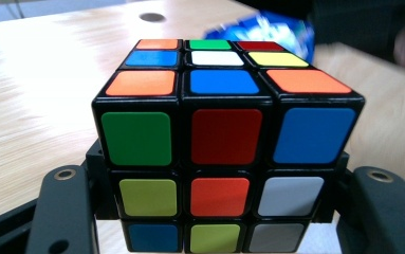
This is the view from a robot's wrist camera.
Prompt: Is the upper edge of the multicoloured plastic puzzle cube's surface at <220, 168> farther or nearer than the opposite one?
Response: nearer

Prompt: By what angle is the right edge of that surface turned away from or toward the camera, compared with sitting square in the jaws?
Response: toward by 1°

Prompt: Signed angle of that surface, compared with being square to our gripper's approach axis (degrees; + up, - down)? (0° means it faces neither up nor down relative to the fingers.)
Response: -13

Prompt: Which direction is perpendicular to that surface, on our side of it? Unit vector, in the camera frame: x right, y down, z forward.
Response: [0.07, 0.51, -0.86]

